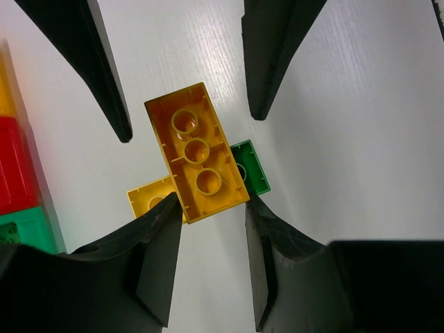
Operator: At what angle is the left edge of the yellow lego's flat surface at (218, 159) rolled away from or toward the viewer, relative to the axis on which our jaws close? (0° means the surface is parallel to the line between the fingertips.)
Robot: Toward by 4°.
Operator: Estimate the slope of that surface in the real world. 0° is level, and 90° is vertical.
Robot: 17°.
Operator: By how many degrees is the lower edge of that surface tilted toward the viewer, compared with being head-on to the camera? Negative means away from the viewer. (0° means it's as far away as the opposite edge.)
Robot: 12
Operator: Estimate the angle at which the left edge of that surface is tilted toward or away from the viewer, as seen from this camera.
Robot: Toward by 2°.
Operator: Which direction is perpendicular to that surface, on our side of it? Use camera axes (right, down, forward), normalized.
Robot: [0.05, -0.19, -0.98]
